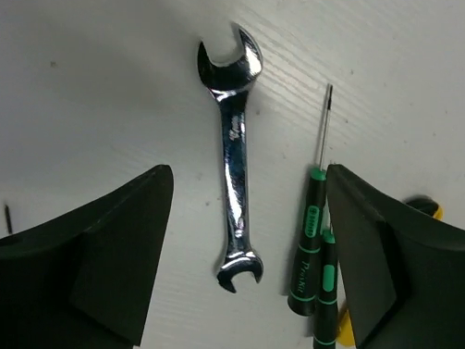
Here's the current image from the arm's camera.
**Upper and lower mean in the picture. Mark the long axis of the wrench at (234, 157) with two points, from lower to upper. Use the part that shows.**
(242, 292) and (227, 27)

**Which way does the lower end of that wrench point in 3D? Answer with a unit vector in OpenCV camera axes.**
[0.06, 0.87, 0.49]

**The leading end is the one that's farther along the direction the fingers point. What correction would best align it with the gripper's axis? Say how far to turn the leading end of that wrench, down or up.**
Turn it 62 degrees down

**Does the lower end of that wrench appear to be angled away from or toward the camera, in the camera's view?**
Away from the camera

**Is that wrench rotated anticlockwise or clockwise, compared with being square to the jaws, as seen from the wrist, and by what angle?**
1 degree anticlockwise

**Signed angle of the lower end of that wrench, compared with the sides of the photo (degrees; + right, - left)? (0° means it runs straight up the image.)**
3

